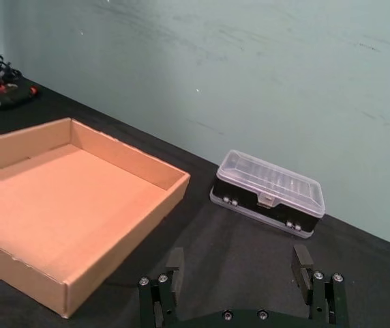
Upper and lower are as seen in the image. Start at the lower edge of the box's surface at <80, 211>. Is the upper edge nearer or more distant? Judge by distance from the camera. More distant.
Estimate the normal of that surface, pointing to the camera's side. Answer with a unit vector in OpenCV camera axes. x=0.26, y=-0.84, z=-0.47
